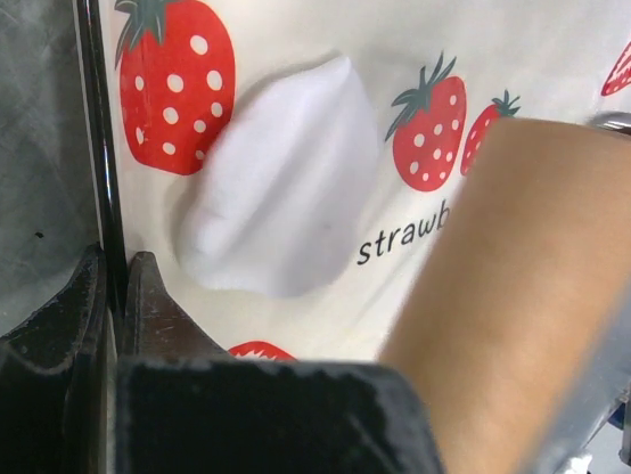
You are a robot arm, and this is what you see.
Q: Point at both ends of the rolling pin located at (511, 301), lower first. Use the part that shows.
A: (448, 472) and (575, 125)
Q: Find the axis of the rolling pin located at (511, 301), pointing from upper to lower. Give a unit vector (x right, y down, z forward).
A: x=-0.28, y=0.95, z=0.11
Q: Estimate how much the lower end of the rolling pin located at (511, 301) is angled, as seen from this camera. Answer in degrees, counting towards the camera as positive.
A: -7
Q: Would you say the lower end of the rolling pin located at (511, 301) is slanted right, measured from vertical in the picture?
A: No.
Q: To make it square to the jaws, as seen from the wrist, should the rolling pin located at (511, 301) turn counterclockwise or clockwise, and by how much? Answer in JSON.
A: {"turn": "counterclockwise", "degrees": 18}
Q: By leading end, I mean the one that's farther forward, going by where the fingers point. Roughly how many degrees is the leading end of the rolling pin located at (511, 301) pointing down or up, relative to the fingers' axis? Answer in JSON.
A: {"direction": "up", "degrees": 47}
